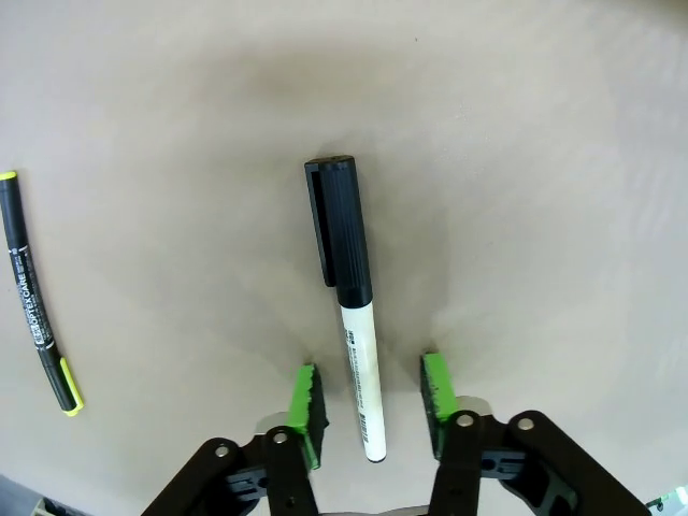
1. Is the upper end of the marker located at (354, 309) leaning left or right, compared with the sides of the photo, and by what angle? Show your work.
Ends: upper (327, 157); lower (380, 461)
Result: Left by 10°
